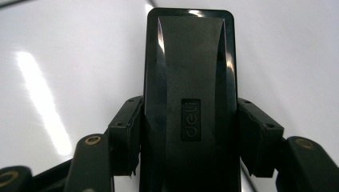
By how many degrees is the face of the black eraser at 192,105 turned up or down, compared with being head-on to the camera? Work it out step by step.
Normal (right, down, forward): [0.03, -0.15, -0.99]
Result: 6° up.
